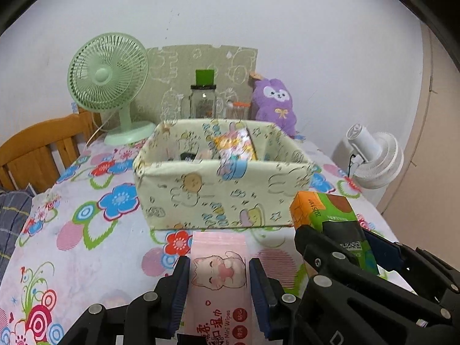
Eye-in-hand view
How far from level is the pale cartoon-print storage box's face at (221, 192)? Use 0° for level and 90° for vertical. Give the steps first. Normal (right, down, forward): [0.15, 0.54, -0.83]
Up: [0.07, -0.85, -0.52]
Result: 89°
